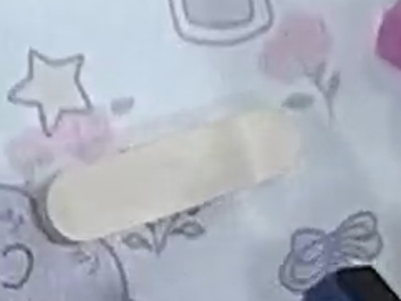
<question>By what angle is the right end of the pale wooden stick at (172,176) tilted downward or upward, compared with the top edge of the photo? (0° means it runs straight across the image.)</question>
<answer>18° up</answer>
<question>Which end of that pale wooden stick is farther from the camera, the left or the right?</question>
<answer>Right</answer>
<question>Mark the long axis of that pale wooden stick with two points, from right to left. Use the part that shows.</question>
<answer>(300,133) and (43,216)</answer>
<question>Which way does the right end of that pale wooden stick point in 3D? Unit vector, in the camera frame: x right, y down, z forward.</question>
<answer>(0.84, -0.26, 0.47)</answer>
